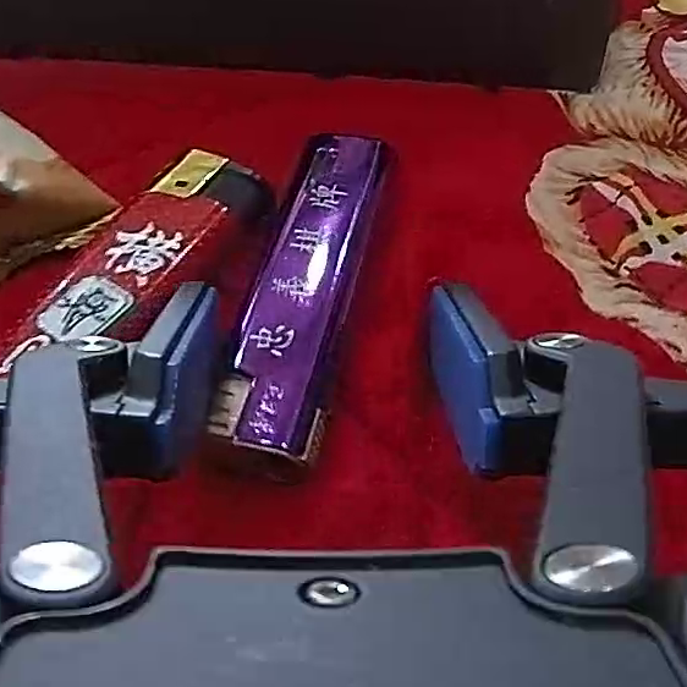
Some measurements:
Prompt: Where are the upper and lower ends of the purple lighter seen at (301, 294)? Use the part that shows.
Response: (355, 133) and (246, 453)

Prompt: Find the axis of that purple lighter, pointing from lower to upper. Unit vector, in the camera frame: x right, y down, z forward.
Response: [0.21, -0.75, 0.62]

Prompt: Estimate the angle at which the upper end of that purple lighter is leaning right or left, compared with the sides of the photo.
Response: 19 degrees right

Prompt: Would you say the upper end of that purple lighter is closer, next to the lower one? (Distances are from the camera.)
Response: no

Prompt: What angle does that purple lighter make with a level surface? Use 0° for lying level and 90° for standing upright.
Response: 3 degrees

